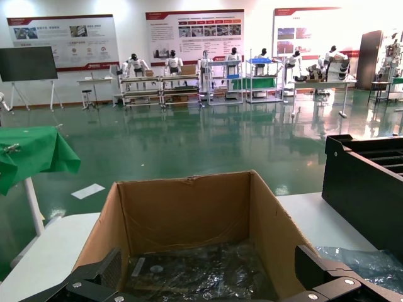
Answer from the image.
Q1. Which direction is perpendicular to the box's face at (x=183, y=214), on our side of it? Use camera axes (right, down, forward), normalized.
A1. [0.09, 0.28, -0.96]

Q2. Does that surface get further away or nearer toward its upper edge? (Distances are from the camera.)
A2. nearer

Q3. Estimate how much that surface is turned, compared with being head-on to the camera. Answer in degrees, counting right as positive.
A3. 2

